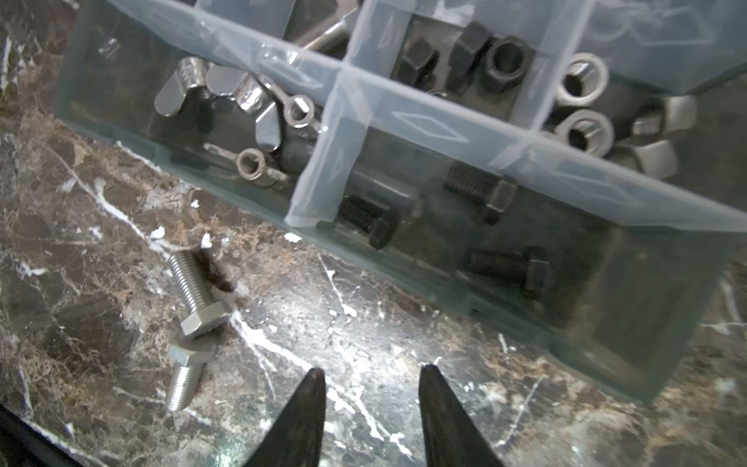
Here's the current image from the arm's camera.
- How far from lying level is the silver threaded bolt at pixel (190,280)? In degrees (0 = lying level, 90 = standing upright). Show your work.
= Ends: upper (178,251); lower (202,308)
Axis, lower to upper (right, down, forward): x=-0.55, y=-0.81, z=0.22
Up: x=-0.17, y=0.03, z=-0.98
Result: 8°
